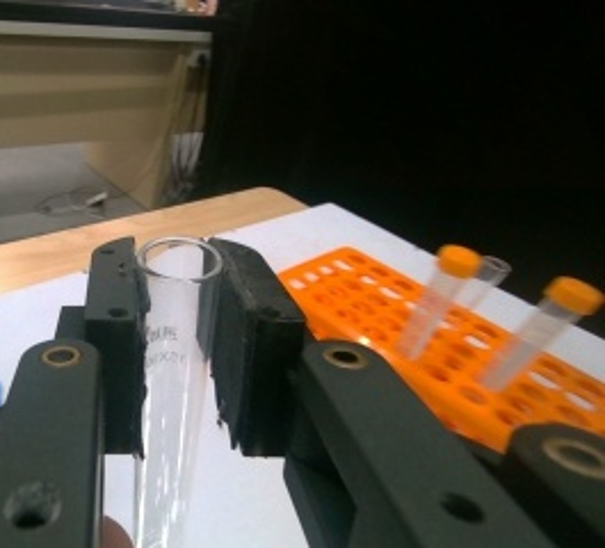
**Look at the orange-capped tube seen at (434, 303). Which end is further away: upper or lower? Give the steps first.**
Ends: lower (403, 354); upper (467, 249)
Axis, upper to lower (right, down, forward): (-0.29, 0.79, 0.54)
Result: lower

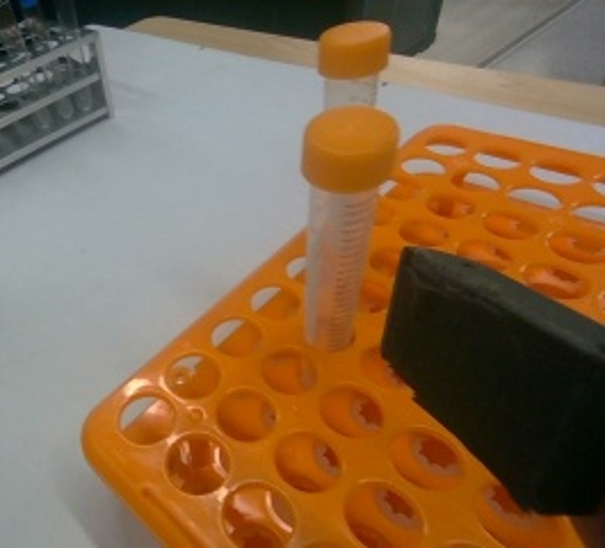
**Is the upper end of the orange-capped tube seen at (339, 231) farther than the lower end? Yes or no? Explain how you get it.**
Ends: upper (354, 106); lower (326, 350)
Axis, lower to upper (right, down, forward): (0.02, -0.64, -0.77)
Result: no

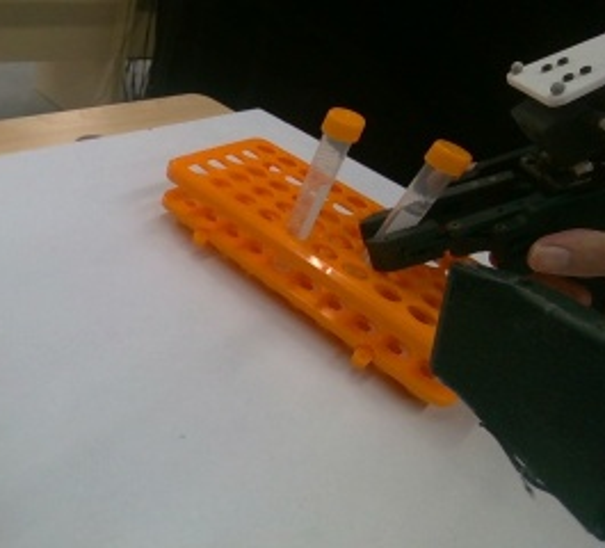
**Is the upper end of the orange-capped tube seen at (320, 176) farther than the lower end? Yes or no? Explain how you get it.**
Ends: upper (349, 110); lower (294, 237)
Axis, lower to upper (right, down, forward): (0.34, -0.73, -0.59)
Result: no

